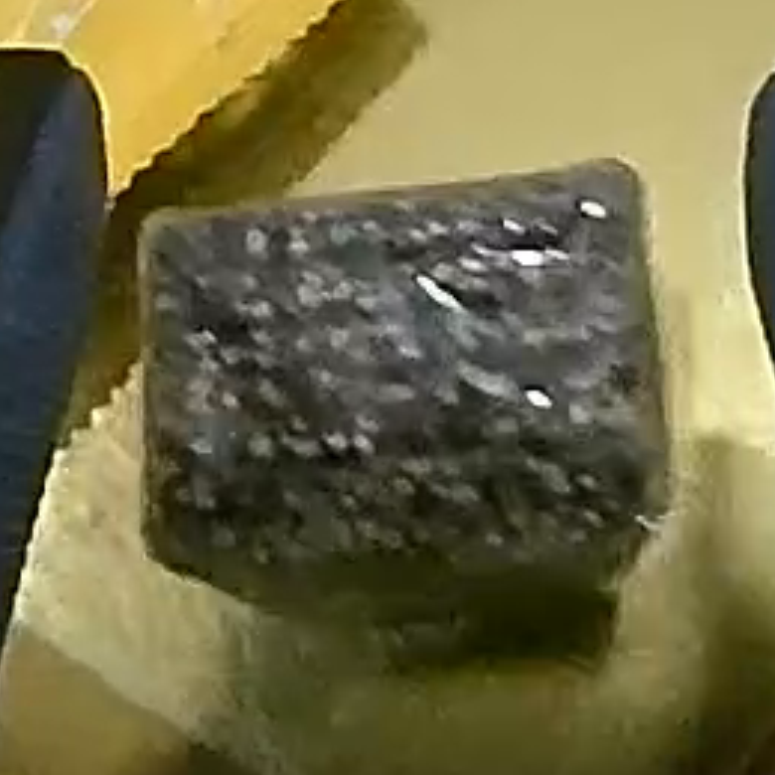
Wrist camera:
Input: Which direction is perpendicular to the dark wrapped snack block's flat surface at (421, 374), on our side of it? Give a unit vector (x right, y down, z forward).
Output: x=-0.10, y=-0.12, z=-0.99
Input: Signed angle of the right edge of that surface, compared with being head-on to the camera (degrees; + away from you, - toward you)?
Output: -5
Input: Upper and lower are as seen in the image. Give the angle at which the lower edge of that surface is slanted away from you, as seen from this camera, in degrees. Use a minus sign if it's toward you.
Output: -7
